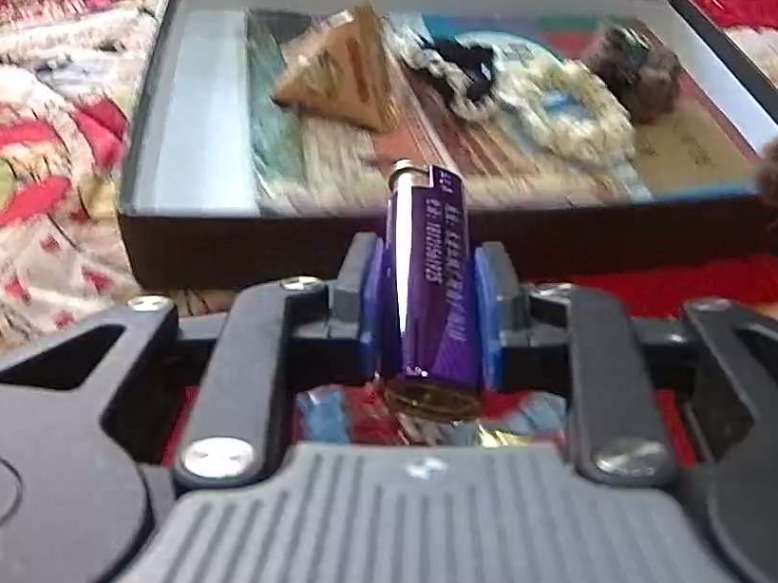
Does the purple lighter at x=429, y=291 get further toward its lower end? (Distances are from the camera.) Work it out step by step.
Ends: lower x=433, y=422; upper x=425, y=159
Axis, upper to lower (right, down, forward): x=-0.02, y=0.73, z=-0.68
Result: no

